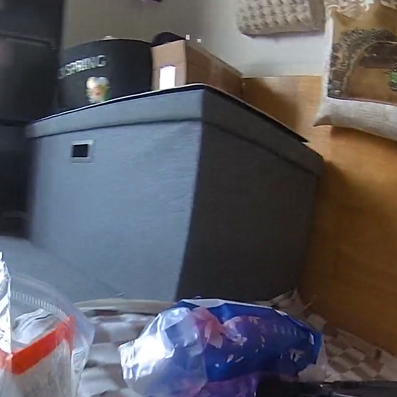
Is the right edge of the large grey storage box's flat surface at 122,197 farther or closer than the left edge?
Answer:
closer
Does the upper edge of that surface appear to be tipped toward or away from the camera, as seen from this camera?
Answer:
away
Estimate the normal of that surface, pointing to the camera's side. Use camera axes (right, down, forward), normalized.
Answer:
[-0.70, -0.13, -0.70]
